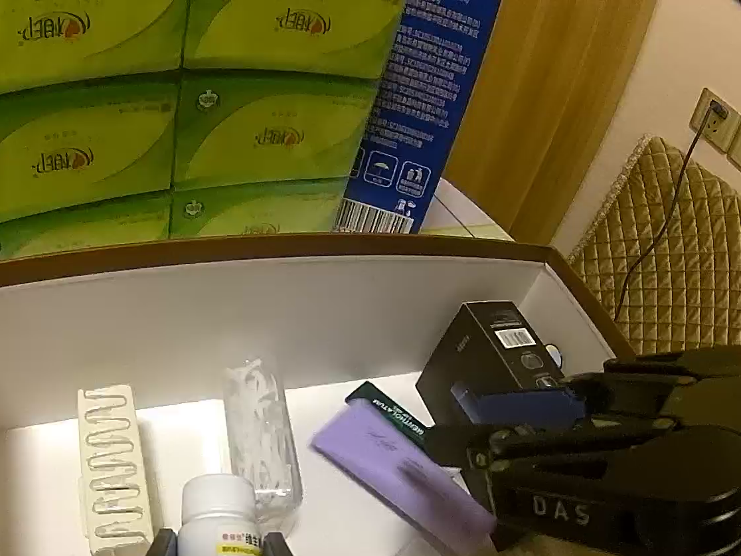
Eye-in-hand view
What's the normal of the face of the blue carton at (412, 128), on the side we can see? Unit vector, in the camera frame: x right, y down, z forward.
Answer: x=-0.05, y=0.59, z=-0.80
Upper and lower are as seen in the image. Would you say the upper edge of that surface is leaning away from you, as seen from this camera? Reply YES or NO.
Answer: NO
